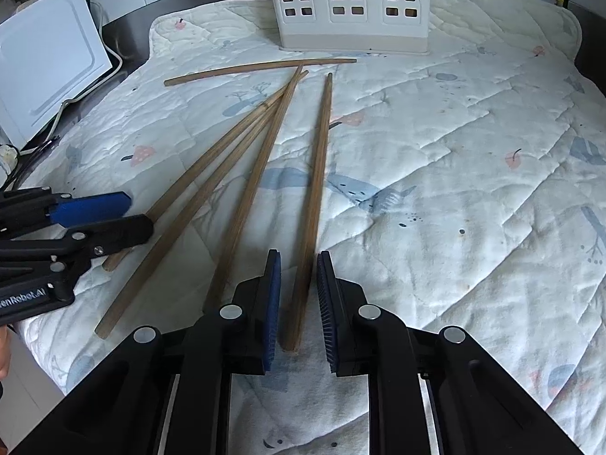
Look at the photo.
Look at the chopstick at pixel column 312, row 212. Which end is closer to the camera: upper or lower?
the lower end

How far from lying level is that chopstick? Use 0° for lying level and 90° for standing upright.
1°

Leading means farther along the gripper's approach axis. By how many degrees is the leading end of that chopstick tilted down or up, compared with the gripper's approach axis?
34° up

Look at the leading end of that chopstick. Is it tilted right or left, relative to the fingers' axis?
right

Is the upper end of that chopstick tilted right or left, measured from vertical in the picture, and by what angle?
8° right

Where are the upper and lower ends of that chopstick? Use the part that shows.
column 329, row 73 and column 291, row 351

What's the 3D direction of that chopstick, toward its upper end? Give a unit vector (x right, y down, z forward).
(0.13, -0.83, 0.55)

